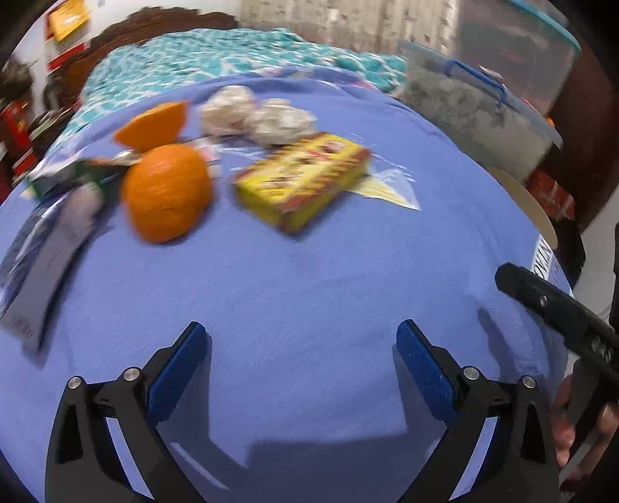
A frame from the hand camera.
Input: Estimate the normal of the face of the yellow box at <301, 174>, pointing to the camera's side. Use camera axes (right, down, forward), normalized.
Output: (0.12, -0.60, -0.79)
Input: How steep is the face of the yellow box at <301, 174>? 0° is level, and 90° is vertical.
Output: 1 degree
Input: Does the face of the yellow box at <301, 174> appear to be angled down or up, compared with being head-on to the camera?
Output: up
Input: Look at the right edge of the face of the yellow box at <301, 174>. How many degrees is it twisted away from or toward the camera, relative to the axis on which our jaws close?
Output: away from the camera by 5 degrees
